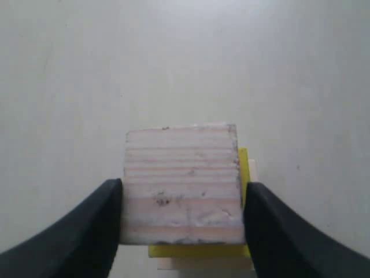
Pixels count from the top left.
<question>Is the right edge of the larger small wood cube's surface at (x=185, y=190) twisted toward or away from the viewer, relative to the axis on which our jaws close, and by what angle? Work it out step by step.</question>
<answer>Normal (right, down, forward): (-0.16, -0.32, -0.93)
Line between the fingertips: (1.00, 0.00, 0.00)
Result: 10° toward</answer>
